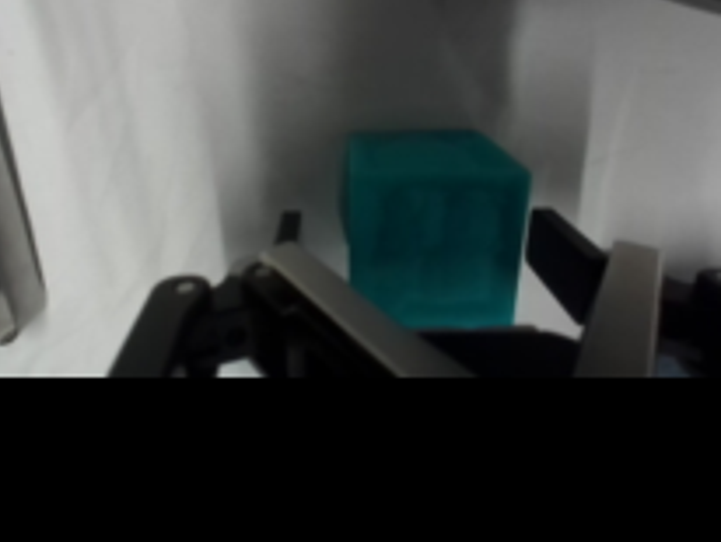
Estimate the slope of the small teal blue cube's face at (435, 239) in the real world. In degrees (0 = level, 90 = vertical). 1°.
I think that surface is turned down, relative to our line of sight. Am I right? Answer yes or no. Yes.
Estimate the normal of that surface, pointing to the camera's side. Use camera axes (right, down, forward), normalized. x=0.04, y=0.49, z=-0.87
